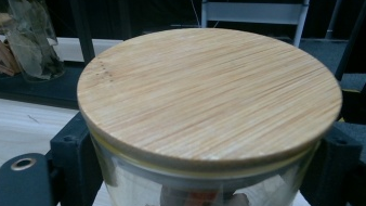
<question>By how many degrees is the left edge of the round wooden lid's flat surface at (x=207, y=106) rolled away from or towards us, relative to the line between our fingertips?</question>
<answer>0 deg</answer>
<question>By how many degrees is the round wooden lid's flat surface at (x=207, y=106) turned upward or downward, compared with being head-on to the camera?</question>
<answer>52 deg up</answer>
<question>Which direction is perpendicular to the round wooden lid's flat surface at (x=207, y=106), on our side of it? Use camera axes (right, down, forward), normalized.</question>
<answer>[0.03, -0.79, -0.61]</answer>
